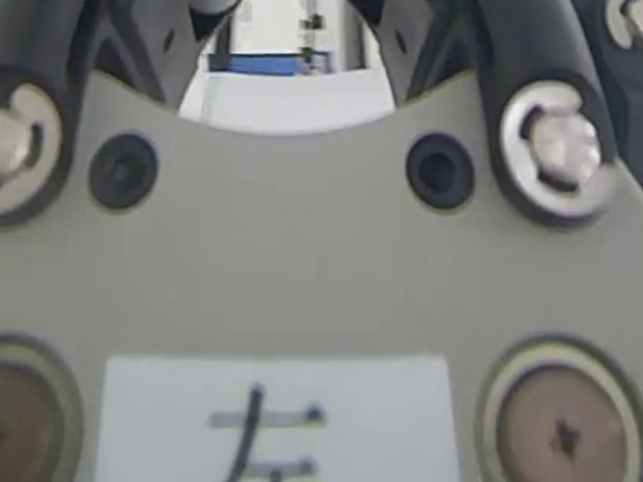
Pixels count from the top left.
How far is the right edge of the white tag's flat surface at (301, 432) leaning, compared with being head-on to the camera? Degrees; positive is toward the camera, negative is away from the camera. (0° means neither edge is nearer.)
-1
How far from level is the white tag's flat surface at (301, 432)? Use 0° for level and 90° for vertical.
85 deg
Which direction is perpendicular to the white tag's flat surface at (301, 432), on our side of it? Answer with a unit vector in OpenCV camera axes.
(0.04, -0.28, -0.96)
